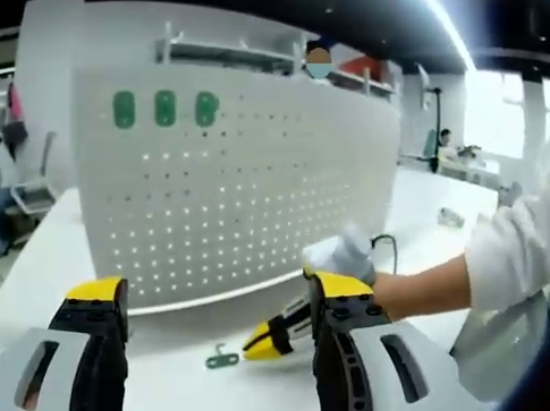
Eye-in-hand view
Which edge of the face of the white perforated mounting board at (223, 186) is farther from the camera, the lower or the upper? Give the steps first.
Normal (right, down, forward): [0.57, 0.33, -0.75]
Result: the lower edge

